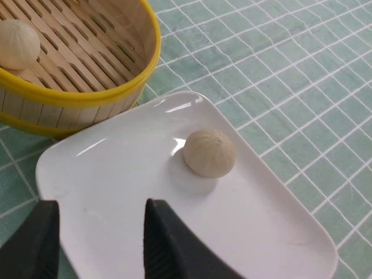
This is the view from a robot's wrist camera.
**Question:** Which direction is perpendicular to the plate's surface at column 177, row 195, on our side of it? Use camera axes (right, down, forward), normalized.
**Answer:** x=0.44, y=-0.52, z=-0.74

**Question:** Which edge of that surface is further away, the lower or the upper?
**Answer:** Upper

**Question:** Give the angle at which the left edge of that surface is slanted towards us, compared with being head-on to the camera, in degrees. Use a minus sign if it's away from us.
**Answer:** 28

